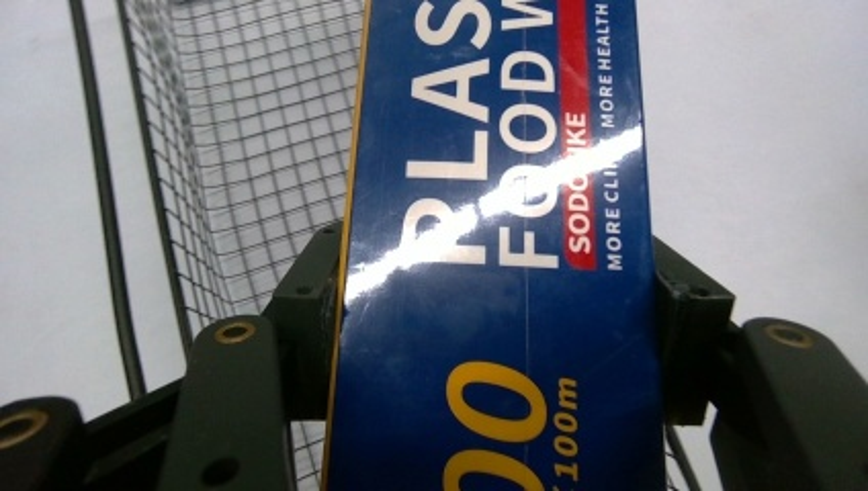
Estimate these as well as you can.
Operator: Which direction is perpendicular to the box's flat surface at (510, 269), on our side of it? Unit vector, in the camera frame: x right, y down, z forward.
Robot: x=-0.05, y=-0.23, z=-0.97
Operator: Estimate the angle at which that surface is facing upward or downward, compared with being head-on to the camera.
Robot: 10 degrees upward
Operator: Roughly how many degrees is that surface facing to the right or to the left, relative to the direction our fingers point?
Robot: 3 degrees to the left
